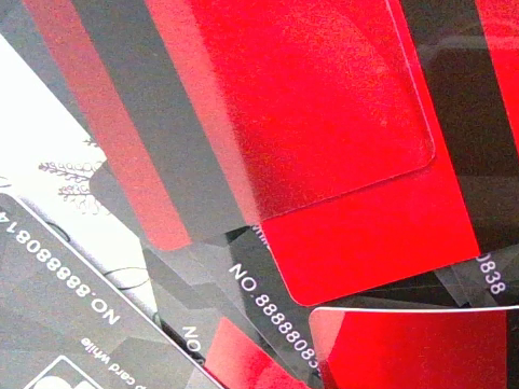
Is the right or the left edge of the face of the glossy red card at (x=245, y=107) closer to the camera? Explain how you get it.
Normal (right, down, forward): (-0.41, 0.18, -0.90)
Result: the right edge

